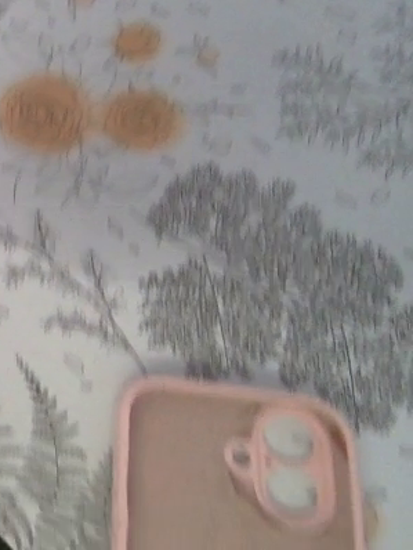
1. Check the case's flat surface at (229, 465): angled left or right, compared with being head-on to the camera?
Right.
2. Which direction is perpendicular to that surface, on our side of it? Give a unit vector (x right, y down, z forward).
x=0.36, y=-0.19, z=-0.91
